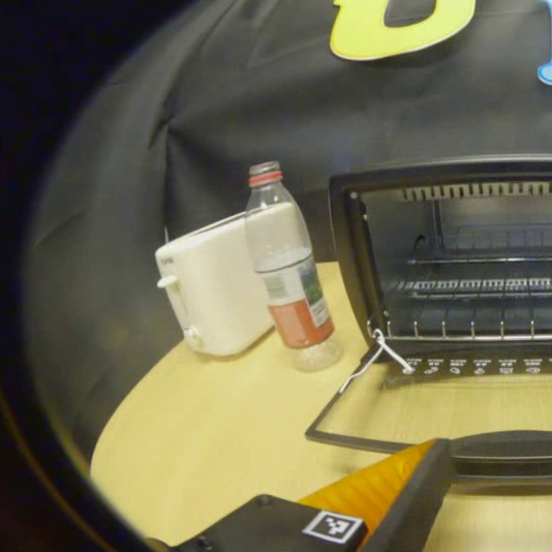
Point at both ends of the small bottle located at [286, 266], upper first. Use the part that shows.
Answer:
[266, 162] and [324, 367]
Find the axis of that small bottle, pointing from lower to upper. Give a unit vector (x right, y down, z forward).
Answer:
(-0.29, -0.93, -0.23)
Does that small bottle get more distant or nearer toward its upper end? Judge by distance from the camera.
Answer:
Nearer.
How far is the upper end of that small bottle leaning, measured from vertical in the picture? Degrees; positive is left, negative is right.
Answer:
16
